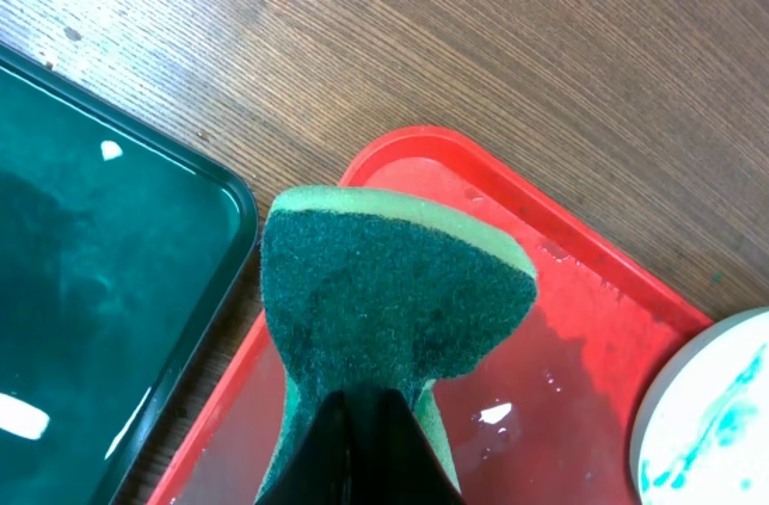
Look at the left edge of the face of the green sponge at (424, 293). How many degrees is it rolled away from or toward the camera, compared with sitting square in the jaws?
12° toward
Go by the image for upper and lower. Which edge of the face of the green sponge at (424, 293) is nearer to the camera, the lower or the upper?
Upper
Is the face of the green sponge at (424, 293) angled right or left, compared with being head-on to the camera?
Right
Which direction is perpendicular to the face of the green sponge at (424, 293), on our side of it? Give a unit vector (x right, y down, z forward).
[0.24, 0.33, -0.91]
